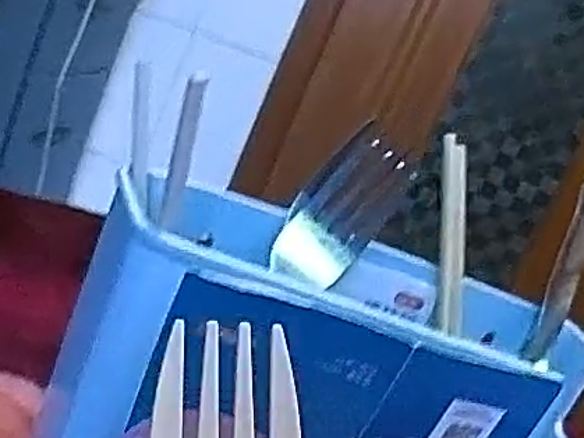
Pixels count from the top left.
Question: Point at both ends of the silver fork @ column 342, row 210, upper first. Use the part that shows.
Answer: column 398, row 141 and column 287, row 279

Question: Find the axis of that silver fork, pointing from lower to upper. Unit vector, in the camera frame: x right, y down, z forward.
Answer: [0.61, -0.78, -0.13]

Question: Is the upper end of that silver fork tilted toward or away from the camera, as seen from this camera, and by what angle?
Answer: 5 deg toward

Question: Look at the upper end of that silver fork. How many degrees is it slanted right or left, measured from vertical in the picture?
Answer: 39 deg right

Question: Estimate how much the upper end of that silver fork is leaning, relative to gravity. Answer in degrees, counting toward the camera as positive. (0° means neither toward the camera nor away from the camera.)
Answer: -7

